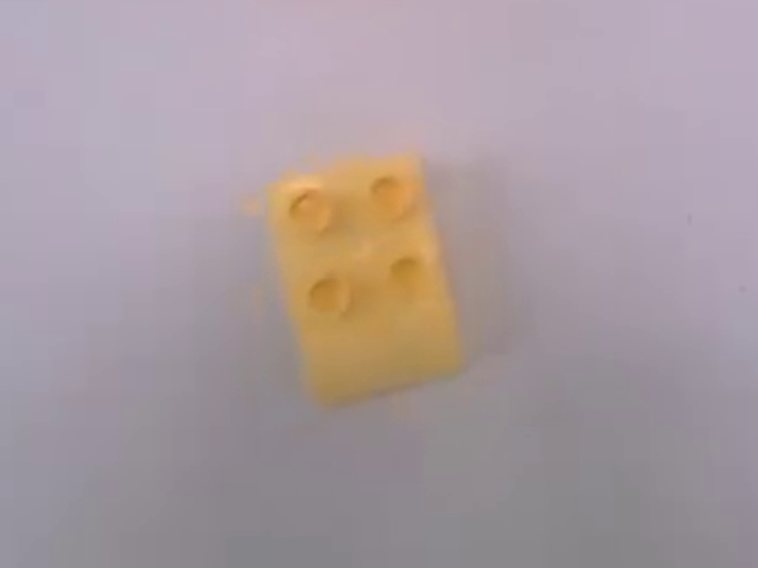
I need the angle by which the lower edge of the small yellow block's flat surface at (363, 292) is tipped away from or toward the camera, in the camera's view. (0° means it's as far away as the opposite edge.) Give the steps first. Normal (right, down, forward): x=0.04, y=0.11, z=-0.99
Result: 7 deg away
